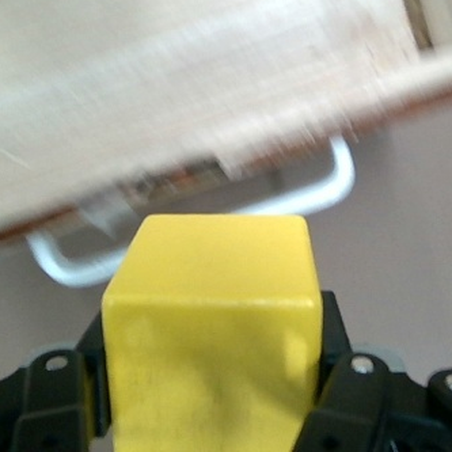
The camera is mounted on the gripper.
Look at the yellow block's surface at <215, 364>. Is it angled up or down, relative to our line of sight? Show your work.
Normal (right, down, forward): (-0.09, 0.39, -0.91)
Result: down
